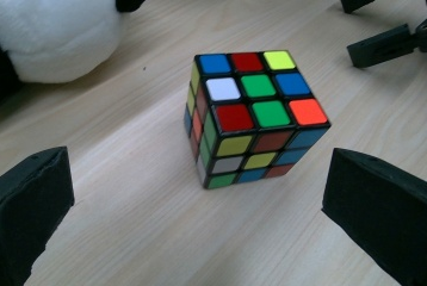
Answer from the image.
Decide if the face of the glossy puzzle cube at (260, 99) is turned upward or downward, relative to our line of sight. Upward
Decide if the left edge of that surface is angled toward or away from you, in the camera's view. Toward me
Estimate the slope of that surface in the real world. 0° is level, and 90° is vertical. 0°
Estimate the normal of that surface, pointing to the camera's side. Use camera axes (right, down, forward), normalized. x=0.17, y=-0.54, z=-0.82
